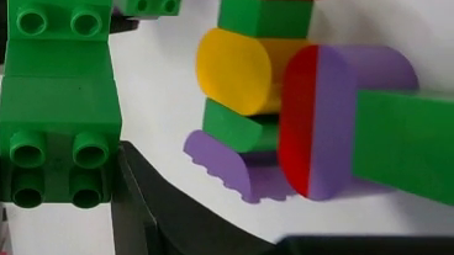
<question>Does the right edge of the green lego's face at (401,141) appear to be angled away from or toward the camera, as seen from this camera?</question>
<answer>Toward</answer>
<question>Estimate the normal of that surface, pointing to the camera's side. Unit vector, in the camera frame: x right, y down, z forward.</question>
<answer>[-0.82, 0.04, -0.57]</answer>
